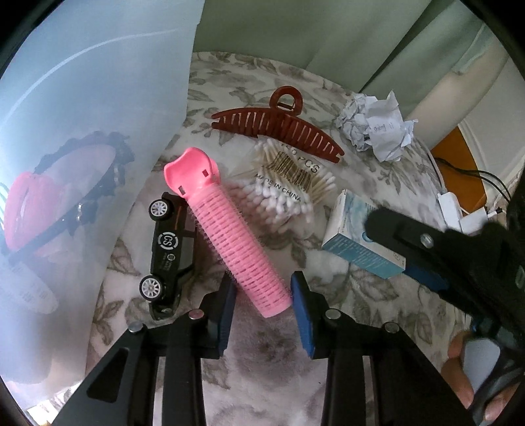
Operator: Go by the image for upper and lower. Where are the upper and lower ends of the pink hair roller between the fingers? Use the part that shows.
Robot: (x=182, y=151) and (x=280, y=312)
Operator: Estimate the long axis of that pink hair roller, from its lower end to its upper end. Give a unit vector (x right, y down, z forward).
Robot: x=-0.51, y=-0.86, z=0.00
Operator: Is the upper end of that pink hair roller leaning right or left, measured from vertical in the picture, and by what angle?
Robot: Left by 31 deg
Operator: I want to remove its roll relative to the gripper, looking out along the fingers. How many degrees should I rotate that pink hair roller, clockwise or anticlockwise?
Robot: Turn it clockwise by 32 deg
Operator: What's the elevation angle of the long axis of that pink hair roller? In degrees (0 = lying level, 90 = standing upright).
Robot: 16 deg
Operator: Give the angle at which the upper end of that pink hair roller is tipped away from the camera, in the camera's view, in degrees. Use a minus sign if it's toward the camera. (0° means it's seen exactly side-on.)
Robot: 0
